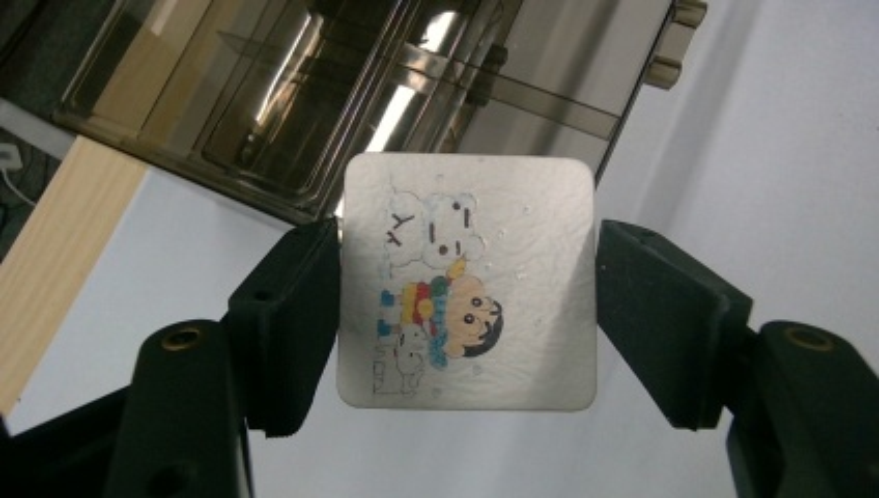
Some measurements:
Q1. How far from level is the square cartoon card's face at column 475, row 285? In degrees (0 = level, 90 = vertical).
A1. 12°

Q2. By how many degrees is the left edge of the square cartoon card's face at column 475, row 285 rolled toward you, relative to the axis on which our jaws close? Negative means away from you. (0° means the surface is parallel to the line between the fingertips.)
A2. -1

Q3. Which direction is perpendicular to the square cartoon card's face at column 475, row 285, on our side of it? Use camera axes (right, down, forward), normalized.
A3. [-0.01, -0.09, -1.00]

